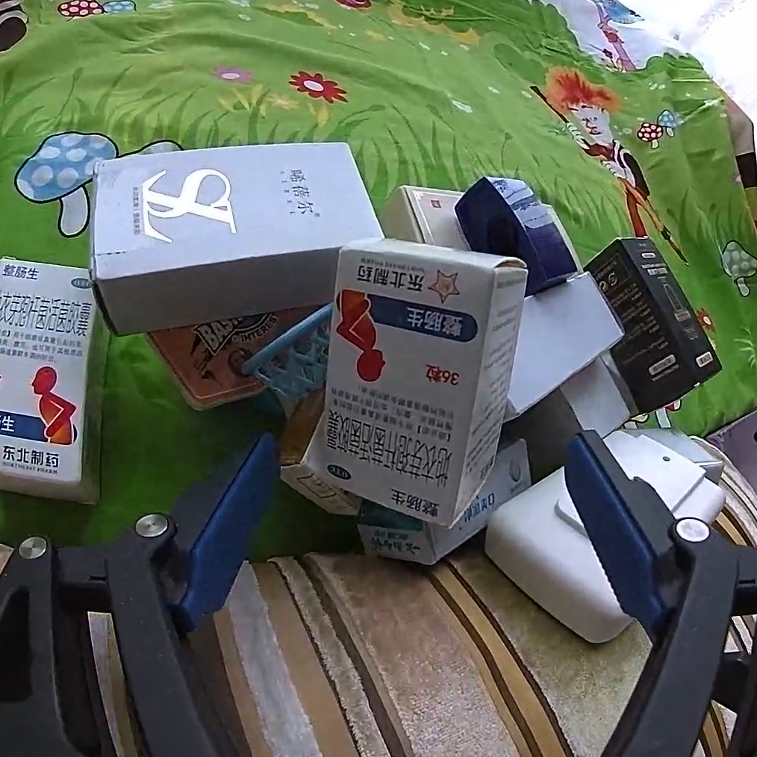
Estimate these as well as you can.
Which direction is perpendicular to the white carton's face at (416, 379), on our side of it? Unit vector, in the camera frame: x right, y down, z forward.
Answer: x=-0.47, y=0.23, z=-0.85
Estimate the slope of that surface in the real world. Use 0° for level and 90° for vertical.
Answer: 63 degrees.
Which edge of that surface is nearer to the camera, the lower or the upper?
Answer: Upper.
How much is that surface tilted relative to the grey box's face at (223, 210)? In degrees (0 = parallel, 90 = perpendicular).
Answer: 58 degrees.
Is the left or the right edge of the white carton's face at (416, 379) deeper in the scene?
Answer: Left.
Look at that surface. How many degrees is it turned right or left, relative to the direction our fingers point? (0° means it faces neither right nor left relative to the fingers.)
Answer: Left by 24 degrees.
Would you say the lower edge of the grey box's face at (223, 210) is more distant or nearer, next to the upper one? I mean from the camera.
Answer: Nearer.
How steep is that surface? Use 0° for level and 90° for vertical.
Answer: 5 degrees.
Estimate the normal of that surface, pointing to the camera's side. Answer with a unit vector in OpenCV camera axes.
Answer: x=0.33, y=-0.30, z=-0.89
